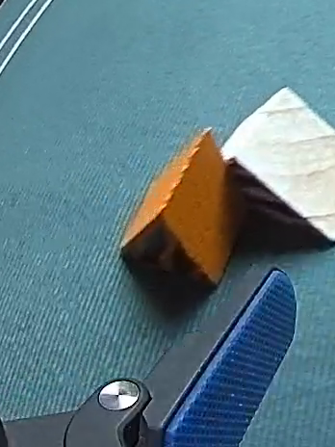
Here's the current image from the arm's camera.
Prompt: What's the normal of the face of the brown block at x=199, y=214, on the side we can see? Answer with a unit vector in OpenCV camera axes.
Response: (0.77, 0.23, -0.60)

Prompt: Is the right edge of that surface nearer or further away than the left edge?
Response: further away

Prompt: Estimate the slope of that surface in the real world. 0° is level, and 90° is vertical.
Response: 90°

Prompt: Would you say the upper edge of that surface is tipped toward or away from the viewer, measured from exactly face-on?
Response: toward

